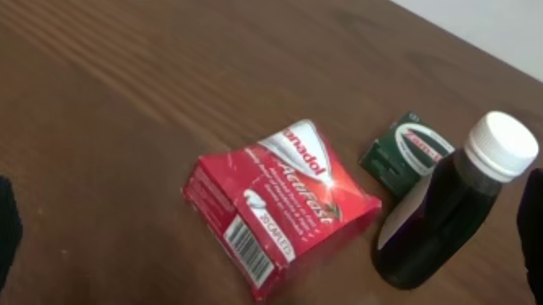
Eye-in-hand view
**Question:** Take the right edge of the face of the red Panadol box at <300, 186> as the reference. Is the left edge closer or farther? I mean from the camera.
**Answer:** closer

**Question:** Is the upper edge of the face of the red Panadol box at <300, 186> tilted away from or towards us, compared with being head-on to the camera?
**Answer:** away

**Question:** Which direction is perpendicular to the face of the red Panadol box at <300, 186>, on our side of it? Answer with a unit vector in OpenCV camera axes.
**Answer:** x=0.42, y=-0.61, z=-0.67

